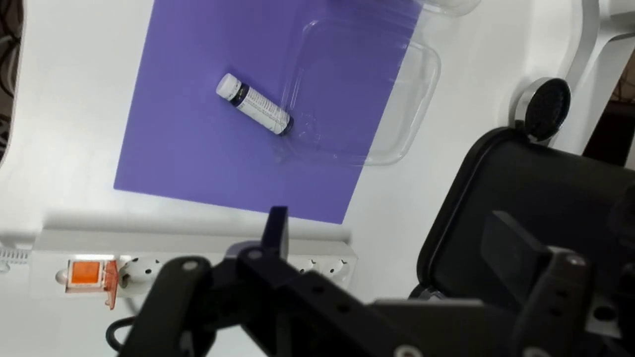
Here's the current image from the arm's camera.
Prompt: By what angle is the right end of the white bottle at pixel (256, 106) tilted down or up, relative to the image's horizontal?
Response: 35 degrees down

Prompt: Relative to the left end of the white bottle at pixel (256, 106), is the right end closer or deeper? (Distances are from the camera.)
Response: deeper

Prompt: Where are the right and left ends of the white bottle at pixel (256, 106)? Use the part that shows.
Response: (290, 130) and (220, 81)

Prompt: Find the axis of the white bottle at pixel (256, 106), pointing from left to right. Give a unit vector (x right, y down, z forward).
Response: (0.74, 0.47, 0.48)

